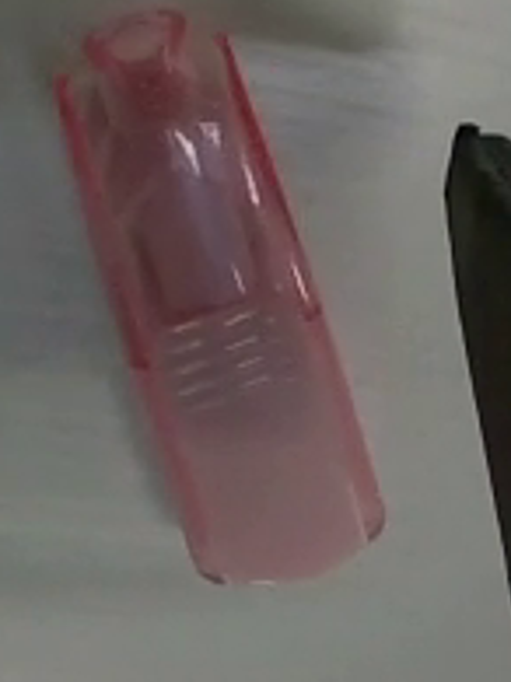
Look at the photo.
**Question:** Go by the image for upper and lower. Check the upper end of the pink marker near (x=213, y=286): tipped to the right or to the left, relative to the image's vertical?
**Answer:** left

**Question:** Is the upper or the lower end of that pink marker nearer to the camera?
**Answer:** the upper end

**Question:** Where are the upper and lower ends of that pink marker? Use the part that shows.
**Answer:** (x=128, y=16) and (x=306, y=577)

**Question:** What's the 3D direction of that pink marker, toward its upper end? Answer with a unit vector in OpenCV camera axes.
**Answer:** x=-0.23, y=-0.74, z=-0.63

